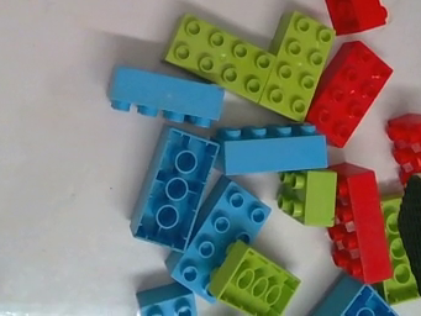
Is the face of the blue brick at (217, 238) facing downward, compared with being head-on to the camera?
Yes.
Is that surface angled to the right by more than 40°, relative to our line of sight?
No.
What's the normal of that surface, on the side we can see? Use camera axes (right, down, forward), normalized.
[0.26, 0.11, -0.96]
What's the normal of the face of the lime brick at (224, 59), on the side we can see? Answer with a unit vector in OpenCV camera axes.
[0.28, 0.13, -0.95]
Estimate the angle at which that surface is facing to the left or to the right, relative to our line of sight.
18° to the right.
